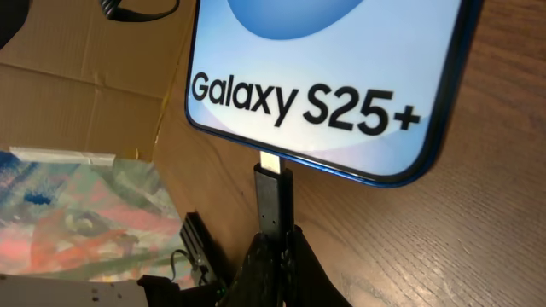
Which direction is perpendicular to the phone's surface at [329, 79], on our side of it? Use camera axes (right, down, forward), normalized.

x=-0.52, y=-0.01, z=-0.85

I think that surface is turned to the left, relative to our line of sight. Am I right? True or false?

true

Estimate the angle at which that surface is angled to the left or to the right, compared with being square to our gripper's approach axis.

34 degrees left

